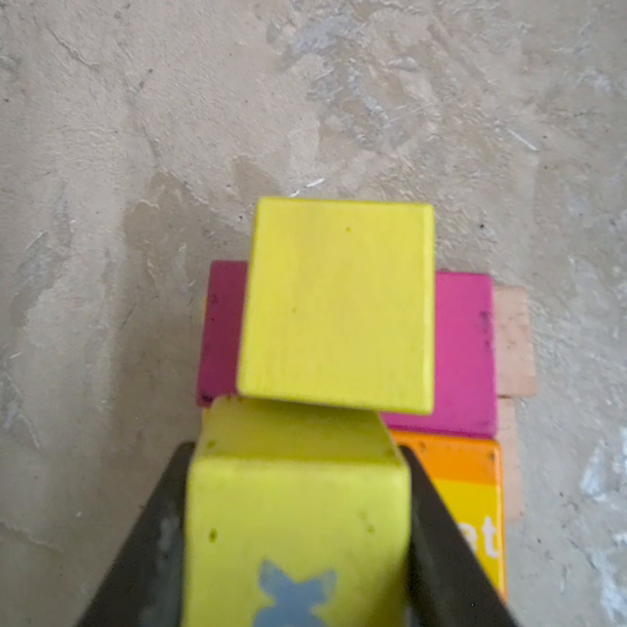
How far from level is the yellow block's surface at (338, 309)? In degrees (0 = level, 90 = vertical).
1°
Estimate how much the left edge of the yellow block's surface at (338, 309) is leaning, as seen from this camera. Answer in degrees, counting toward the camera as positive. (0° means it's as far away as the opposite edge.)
-4
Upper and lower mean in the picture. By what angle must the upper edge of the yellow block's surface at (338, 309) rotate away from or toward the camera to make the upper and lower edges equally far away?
turn it 4° toward the camera
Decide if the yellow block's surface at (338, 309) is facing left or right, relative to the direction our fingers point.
left
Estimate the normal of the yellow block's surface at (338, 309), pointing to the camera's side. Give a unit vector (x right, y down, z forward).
x=-0.11, y=-0.07, z=-0.99
